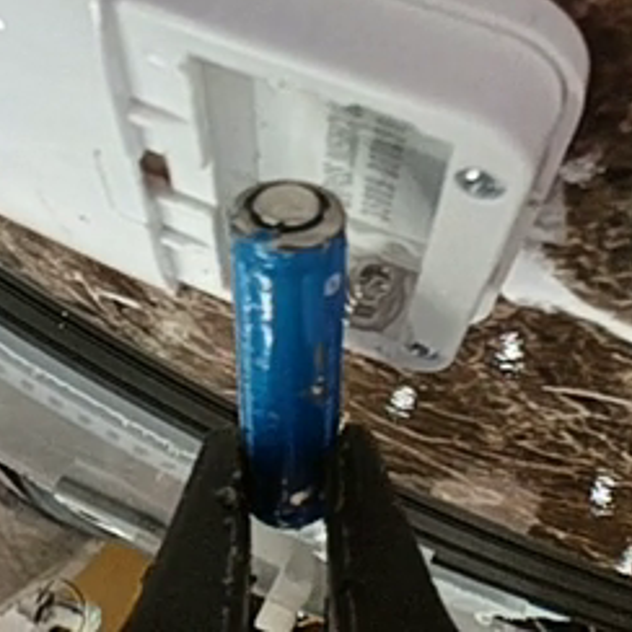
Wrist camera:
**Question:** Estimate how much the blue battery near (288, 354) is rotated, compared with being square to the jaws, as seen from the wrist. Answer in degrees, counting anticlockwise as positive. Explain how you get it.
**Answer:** Ends: upper (287, 182); lower (289, 527)
Axis, lower to upper (right, down, forward): x=0.01, y=-0.73, z=-0.68
Fingers: x=-0.03, y=-0.71, z=0.71
Result: 0

